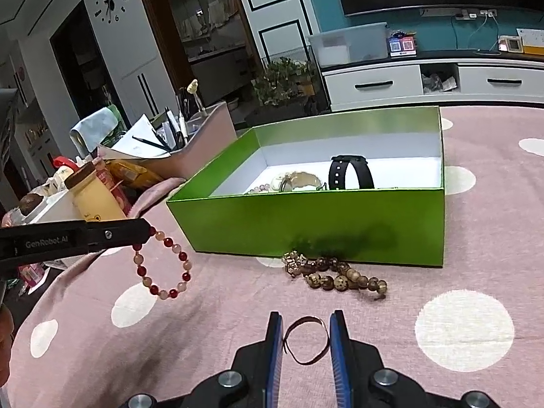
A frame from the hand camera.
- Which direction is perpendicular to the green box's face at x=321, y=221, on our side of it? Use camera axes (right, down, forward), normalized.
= [-0.42, 0.57, -0.70]
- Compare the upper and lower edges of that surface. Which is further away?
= the lower edge
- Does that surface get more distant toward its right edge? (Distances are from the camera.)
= no
